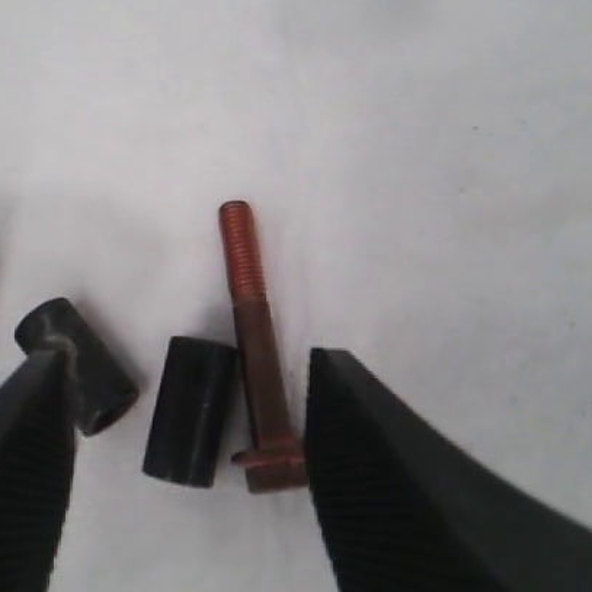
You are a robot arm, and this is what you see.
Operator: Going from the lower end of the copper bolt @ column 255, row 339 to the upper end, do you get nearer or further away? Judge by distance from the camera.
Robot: further away
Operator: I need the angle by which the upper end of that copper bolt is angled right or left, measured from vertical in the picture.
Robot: left by 9 degrees
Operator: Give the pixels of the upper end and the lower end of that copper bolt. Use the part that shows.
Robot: column 233, row 201 and column 280, row 491
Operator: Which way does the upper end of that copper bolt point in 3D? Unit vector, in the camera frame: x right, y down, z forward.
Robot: (-0.17, -0.94, 0.29)
